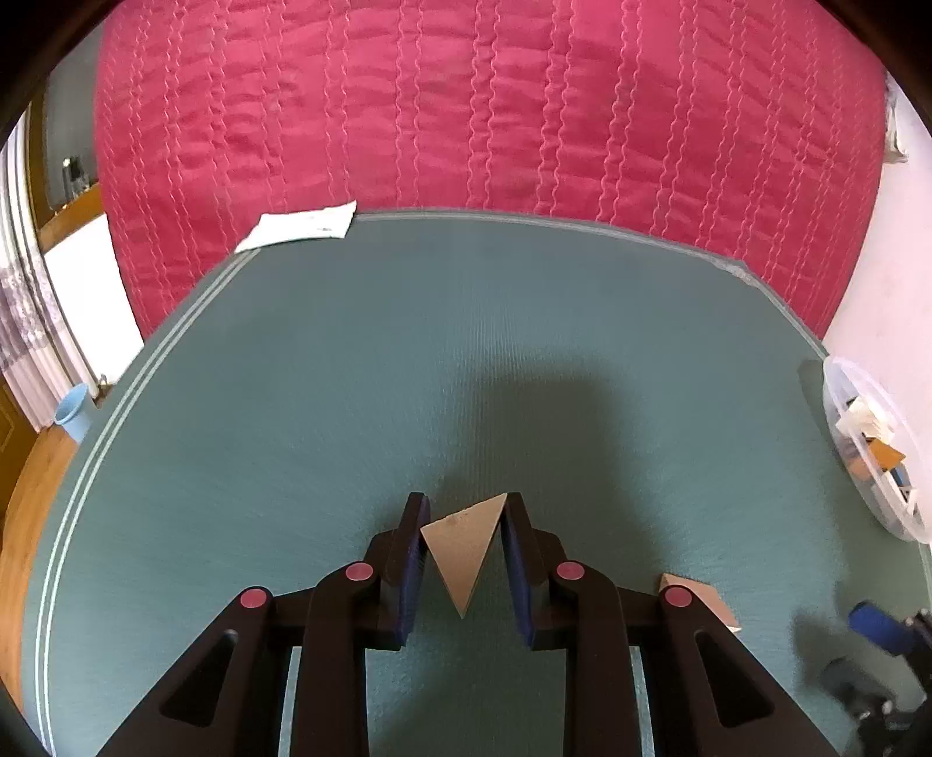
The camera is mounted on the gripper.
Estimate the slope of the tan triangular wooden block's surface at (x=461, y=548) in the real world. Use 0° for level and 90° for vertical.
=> 17°
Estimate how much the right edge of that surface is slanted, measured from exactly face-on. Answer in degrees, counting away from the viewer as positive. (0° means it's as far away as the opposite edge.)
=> -1
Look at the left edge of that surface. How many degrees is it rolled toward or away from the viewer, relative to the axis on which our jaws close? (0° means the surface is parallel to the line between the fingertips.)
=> Away from the viewer by 1°
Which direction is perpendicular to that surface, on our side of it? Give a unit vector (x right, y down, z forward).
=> (-0.01, -0.51, -0.86)
